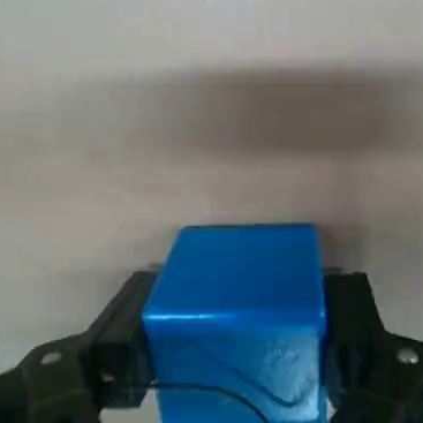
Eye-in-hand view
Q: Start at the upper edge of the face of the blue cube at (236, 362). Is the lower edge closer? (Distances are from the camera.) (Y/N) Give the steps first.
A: Normal (right, down, forward): x=-0.16, y=0.44, z=-0.88
Result: N
